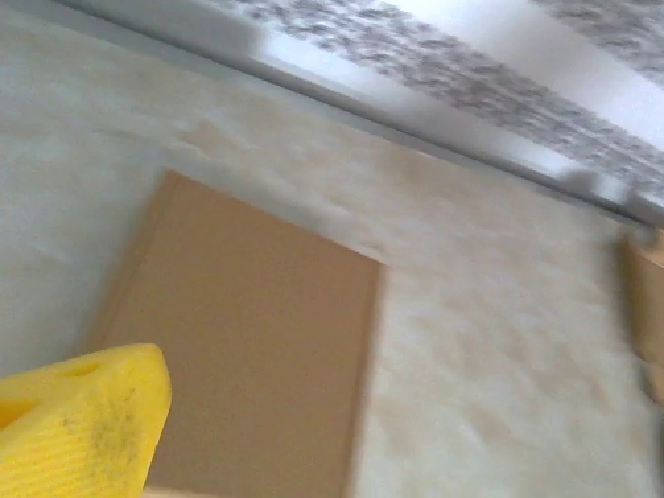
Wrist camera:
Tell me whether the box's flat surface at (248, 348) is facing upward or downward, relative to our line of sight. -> upward
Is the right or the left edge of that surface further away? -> the right edge
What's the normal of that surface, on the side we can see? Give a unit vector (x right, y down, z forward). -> [0.48, -0.34, -0.81]
